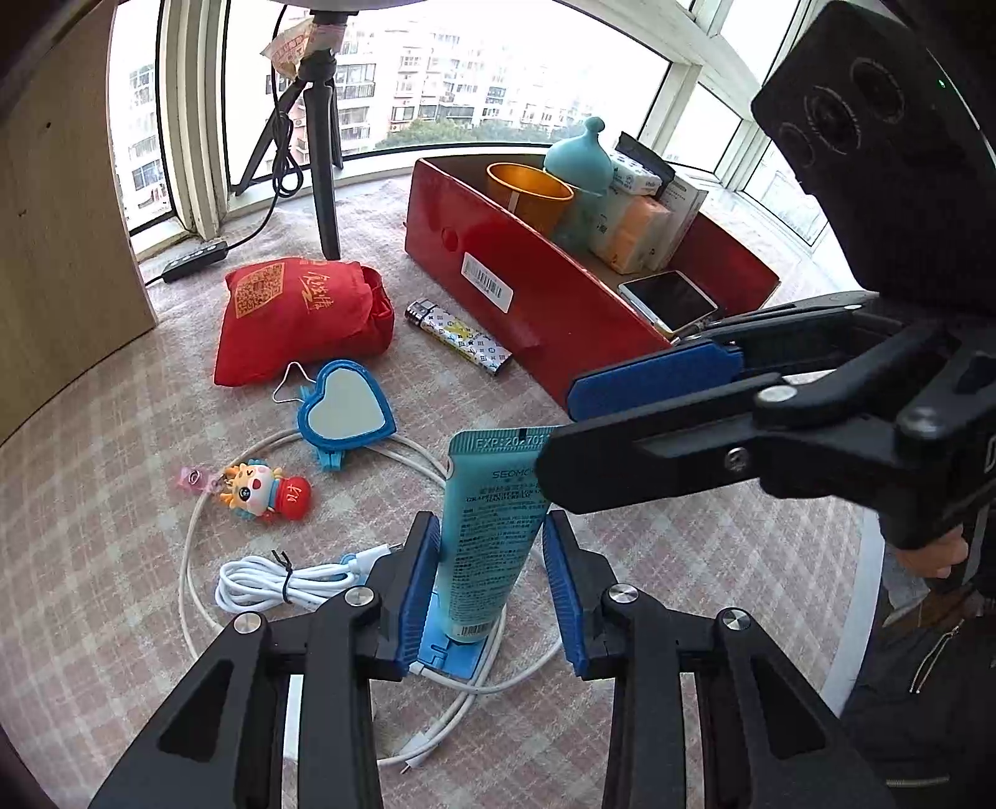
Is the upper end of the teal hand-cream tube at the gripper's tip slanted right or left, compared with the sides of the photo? right
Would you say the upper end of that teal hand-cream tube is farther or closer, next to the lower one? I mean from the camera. closer
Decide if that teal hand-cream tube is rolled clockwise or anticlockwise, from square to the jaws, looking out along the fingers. clockwise
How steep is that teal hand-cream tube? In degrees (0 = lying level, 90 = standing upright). 57°
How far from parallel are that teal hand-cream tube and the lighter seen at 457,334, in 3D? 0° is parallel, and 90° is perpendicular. 73°
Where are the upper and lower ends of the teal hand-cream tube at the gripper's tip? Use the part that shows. 515,418 and 459,642
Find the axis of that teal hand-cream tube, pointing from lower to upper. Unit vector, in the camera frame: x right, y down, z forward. x=0.20, y=-0.92, z=-0.33
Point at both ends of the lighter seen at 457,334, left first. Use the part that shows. 409,303 and 505,365
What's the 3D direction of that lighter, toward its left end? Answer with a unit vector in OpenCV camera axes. x=-0.81, y=-0.56, z=0.18
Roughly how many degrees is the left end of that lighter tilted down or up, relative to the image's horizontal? 33° up
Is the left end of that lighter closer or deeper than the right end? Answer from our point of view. deeper
